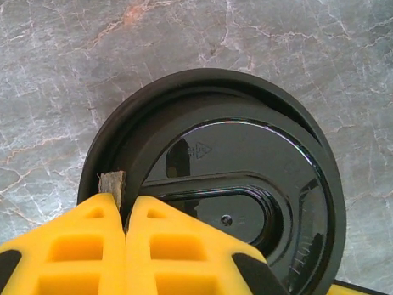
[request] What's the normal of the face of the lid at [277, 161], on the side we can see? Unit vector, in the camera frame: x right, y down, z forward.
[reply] x=0.29, y=0.29, z=-0.91
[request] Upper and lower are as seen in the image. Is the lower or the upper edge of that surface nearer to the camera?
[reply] Upper
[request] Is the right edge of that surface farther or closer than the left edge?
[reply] Farther
